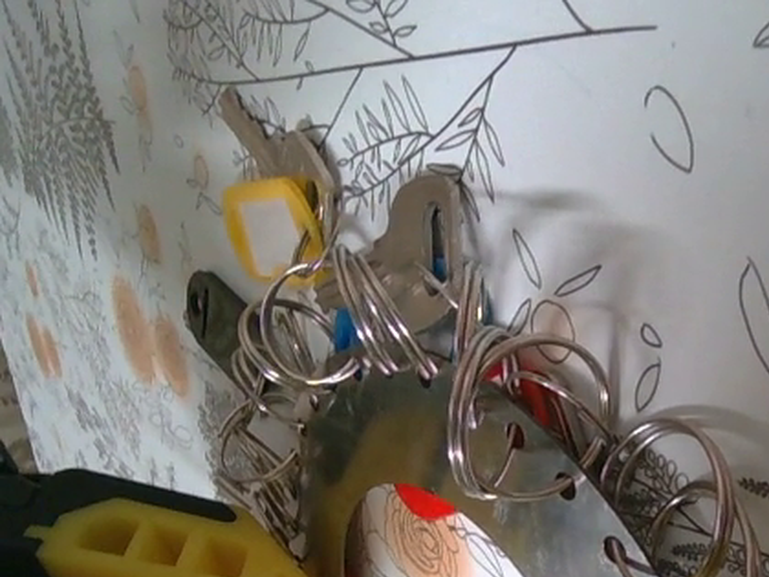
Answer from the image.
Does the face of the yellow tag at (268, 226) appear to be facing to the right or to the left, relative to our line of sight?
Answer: left
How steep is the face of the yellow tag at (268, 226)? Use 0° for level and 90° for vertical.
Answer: 10 deg
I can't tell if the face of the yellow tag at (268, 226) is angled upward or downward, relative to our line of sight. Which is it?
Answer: down
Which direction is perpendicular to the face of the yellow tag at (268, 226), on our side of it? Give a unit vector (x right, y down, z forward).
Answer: [-0.82, 0.30, -0.49]
